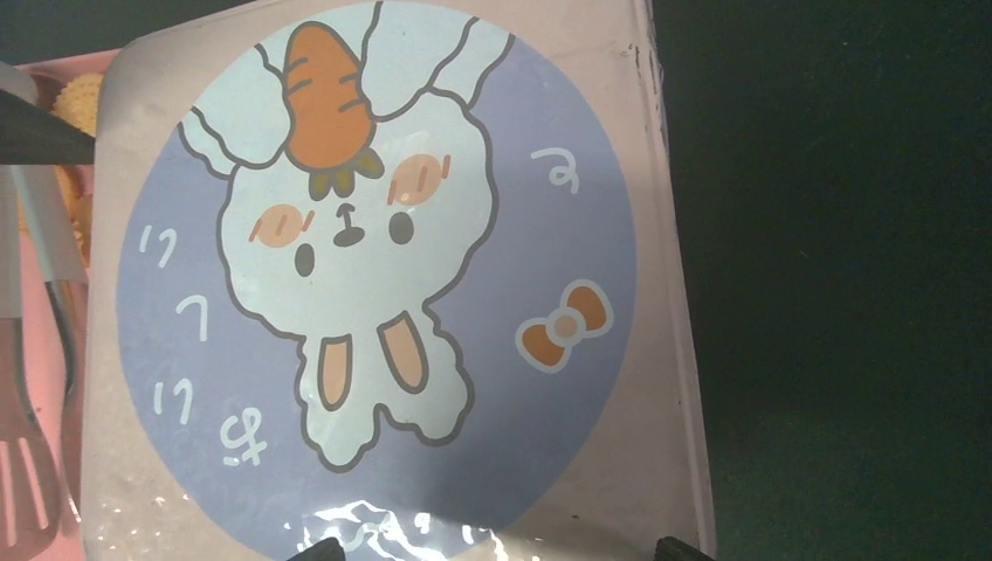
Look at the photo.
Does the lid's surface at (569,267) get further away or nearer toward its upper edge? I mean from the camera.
further away
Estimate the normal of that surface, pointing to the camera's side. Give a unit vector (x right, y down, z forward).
[-0.17, -0.12, -0.98]
